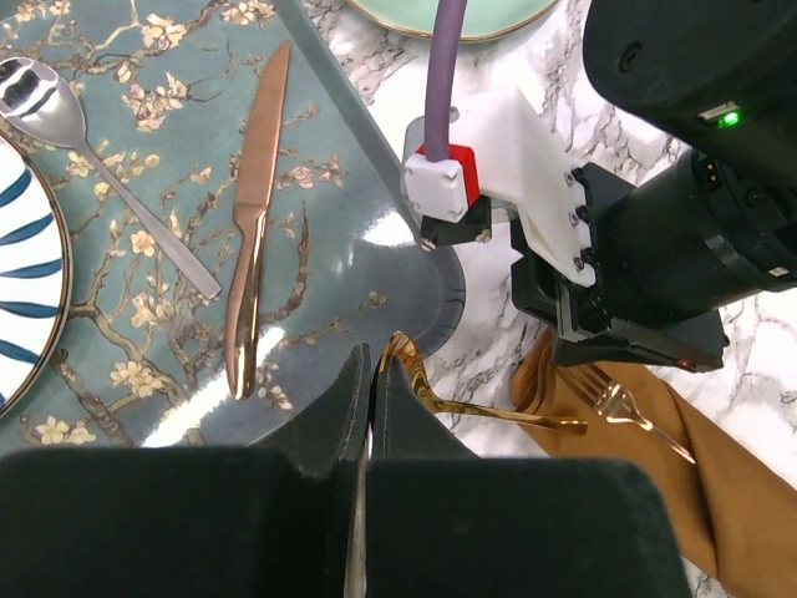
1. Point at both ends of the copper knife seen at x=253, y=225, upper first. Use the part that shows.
x=273, y=37 and x=235, y=399
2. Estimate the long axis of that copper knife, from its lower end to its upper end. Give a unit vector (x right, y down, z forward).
x=0.07, y=-0.99, z=0.12
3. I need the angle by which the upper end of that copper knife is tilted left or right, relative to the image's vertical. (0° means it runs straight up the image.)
6 deg right
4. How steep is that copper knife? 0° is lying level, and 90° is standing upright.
1 deg
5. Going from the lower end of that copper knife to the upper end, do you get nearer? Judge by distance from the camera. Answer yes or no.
no
